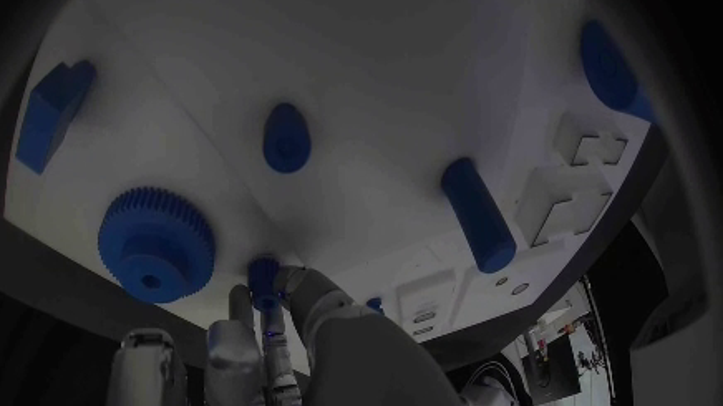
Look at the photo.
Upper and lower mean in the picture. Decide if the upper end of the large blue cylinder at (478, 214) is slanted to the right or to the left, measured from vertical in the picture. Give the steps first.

Ends: upper (450, 165); lower (503, 267)
Result: Left.

